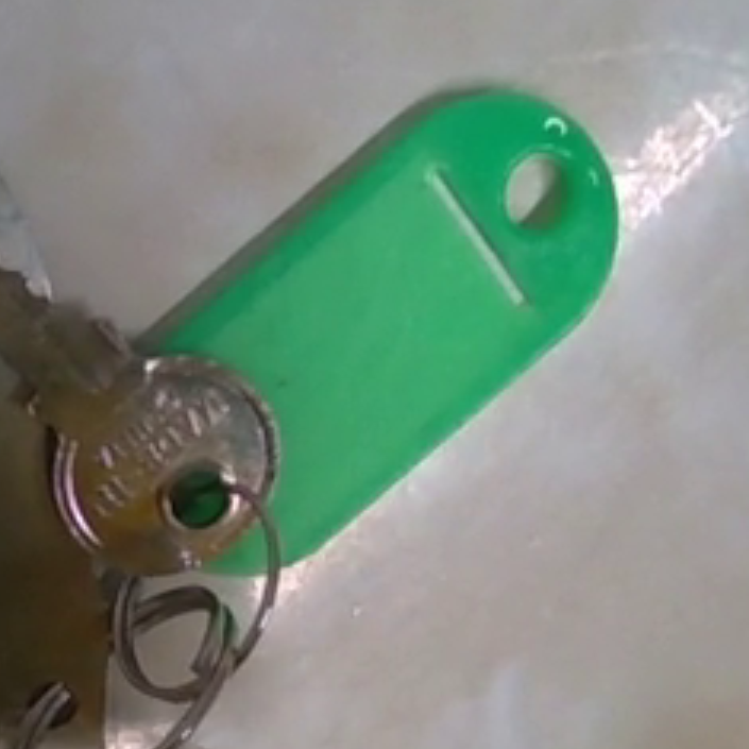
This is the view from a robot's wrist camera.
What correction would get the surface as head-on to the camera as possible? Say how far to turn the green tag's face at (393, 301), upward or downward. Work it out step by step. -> Normal (right, down, forward): (0.39, 0.18, -0.90)
Result: Turn it upward by 8°.
